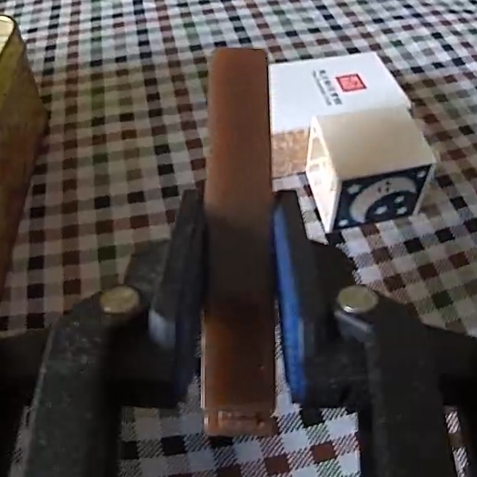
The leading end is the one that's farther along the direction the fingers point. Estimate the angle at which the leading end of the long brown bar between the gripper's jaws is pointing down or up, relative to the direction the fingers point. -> 39° up
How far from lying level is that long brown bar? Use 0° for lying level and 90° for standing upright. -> 16°
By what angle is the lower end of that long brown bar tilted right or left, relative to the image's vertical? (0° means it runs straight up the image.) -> 0°
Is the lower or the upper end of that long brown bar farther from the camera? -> The upper end
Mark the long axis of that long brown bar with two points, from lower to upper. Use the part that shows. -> (239, 436) and (242, 47)
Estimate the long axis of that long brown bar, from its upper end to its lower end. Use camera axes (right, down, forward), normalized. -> [-0.01, 0.96, -0.30]
